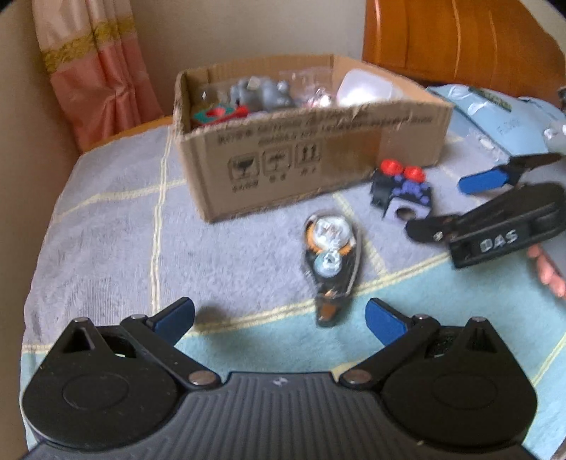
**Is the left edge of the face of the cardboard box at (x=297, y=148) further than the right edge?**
no

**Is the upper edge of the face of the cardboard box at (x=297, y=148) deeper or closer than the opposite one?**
closer

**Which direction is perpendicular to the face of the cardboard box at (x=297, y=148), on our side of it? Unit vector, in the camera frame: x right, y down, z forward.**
x=0.35, y=0.69, z=-0.64

